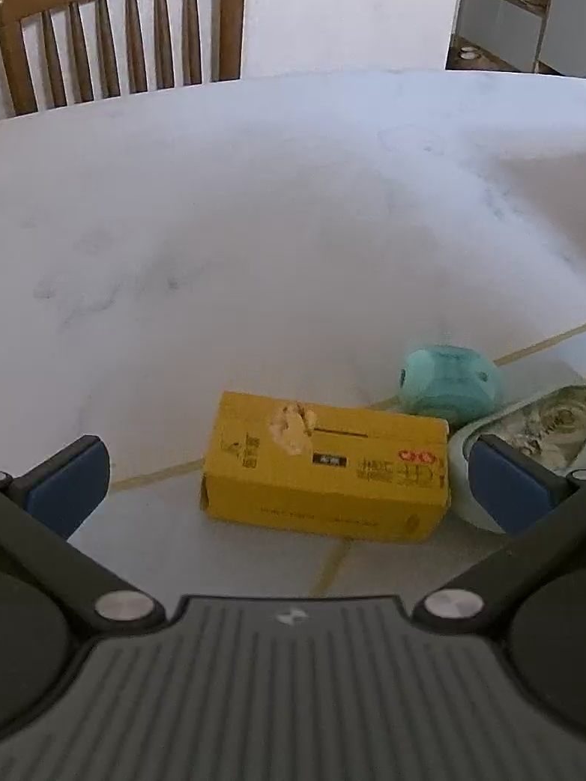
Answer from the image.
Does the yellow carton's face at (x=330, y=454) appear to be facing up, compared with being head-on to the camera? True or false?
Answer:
true
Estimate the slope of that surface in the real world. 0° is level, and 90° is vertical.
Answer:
3 degrees
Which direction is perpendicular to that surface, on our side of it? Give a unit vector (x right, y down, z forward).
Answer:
(0.07, -0.55, -0.83)
